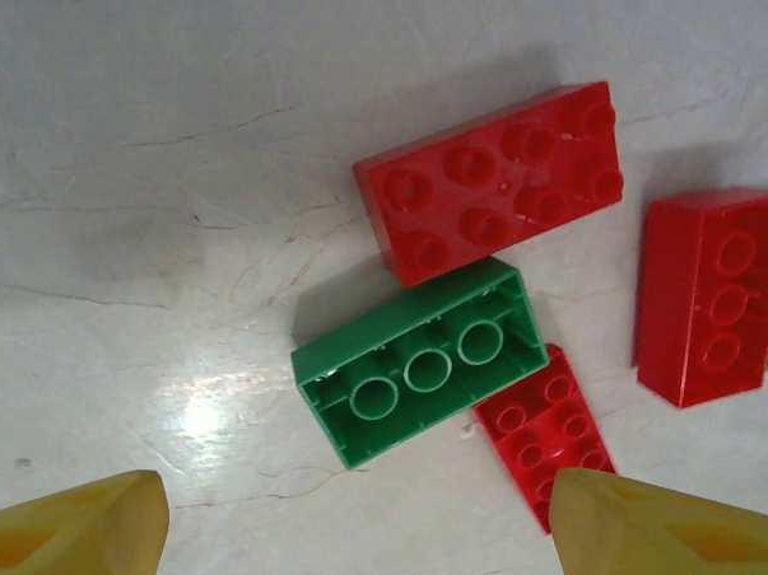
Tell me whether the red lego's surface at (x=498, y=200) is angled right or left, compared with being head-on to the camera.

Right.

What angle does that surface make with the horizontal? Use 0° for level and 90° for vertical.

4 degrees.

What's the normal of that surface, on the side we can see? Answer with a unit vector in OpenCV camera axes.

(0.23, 0.24, -0.94)

